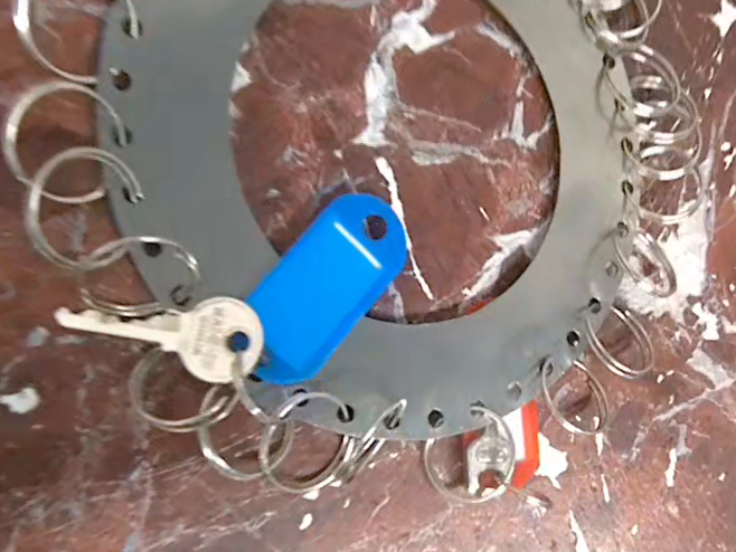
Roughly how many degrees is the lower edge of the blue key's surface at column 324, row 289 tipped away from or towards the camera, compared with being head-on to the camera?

6° towards

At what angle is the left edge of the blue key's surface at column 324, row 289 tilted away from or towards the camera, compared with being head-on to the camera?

10° towards

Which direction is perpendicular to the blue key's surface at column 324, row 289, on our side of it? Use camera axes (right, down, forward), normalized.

x=0.23, y=-0.12, z=-0.96

